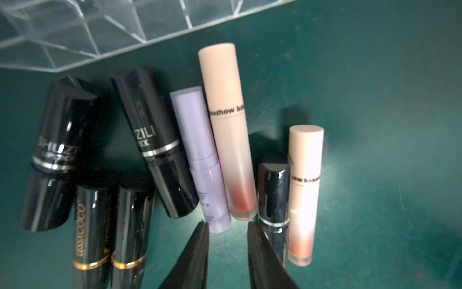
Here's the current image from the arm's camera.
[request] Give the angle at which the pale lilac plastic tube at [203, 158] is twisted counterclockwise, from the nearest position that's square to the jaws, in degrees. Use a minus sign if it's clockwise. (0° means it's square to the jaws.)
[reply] 12
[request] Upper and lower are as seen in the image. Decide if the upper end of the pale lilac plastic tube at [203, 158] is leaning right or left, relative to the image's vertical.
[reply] left
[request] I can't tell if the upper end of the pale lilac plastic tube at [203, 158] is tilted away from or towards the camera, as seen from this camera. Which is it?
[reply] towards
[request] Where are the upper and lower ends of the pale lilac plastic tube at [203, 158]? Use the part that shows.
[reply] [185, 88] and [221, 232]
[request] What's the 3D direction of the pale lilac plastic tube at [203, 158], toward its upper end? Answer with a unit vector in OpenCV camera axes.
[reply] x=-0.20, y=-0.94, z=-0.27
